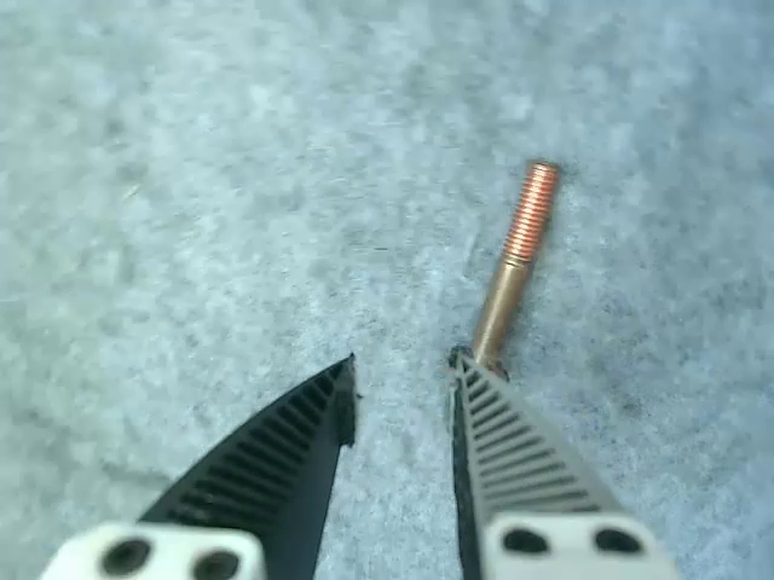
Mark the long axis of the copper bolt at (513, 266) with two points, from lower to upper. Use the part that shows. (481, 365) and (547, 162)
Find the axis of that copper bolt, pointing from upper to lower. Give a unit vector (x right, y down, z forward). x=-0.22, y=0.91, z=0.36
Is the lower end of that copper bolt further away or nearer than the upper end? Further away.
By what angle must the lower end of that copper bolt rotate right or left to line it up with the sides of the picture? Turn it 18° right.
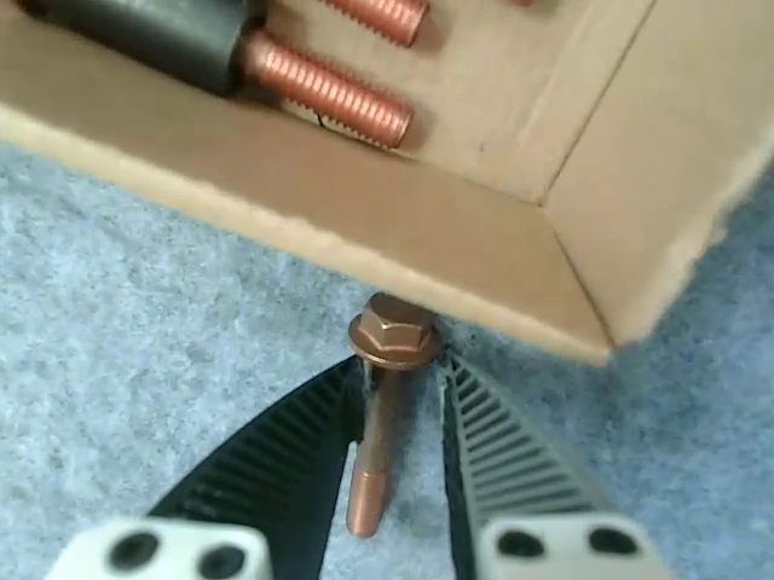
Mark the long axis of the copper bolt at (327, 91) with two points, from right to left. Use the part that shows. (406, 131) and (240, 48)
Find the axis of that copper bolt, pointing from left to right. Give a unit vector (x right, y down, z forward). x=0.90, y=0.39, z=0.19
